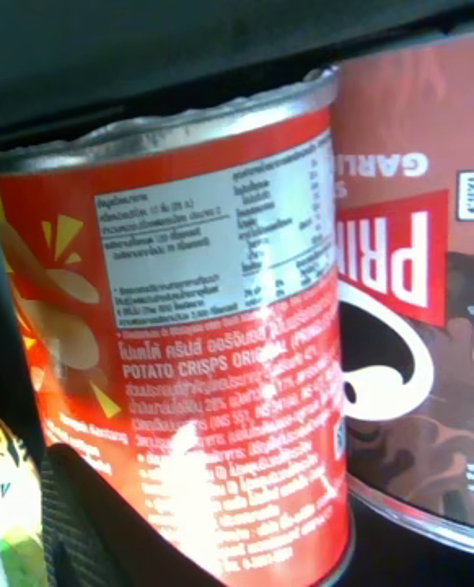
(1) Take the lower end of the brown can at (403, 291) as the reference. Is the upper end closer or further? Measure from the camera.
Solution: closer
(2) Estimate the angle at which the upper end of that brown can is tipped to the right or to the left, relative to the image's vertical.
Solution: 2° left
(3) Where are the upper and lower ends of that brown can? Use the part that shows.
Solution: (398, 49) and (410, 535)
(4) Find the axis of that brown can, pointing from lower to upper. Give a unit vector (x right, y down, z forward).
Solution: [-0.09, -0.94, -0.34]
